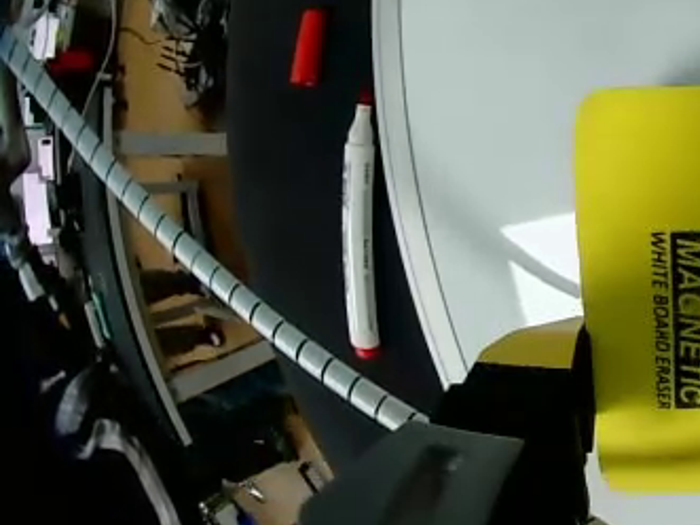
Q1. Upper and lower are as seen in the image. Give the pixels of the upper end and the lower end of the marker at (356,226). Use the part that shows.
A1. (364,93) and (367,358)

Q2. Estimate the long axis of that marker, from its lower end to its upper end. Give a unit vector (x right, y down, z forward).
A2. x=-0.01, y=-0.95, z=-0.31

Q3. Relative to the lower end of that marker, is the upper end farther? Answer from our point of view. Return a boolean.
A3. false

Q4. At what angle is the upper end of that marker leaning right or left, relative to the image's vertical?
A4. 1° left

